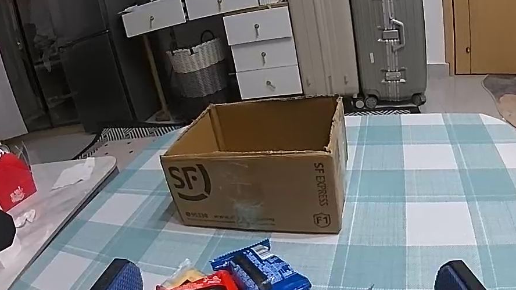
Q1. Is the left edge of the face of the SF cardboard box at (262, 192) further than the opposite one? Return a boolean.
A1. true

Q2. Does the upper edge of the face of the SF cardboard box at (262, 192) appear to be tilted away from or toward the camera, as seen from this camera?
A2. toward the camera

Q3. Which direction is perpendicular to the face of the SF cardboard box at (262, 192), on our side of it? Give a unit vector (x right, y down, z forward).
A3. (-0.31, 0.46, -0.83)

